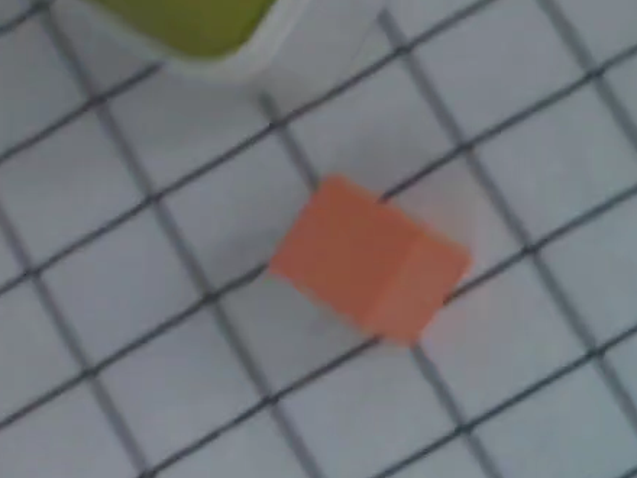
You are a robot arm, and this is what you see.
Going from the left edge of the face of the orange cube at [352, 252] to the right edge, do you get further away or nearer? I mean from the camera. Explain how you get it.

Normal (right, down, forward): (-0.38, -0.31, -0.87)
Result: Nearer.

